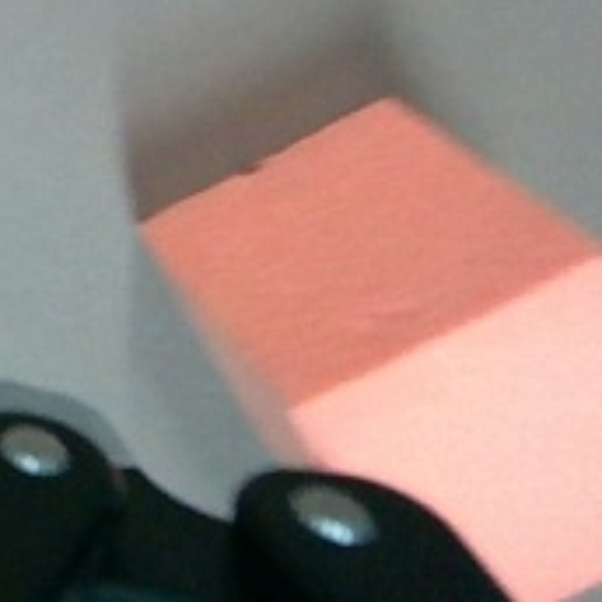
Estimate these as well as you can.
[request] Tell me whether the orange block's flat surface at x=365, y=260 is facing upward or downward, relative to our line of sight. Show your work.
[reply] Normal (right, down, forward): x=-0.29, y=-0.67, z=-0.68
Result: Up
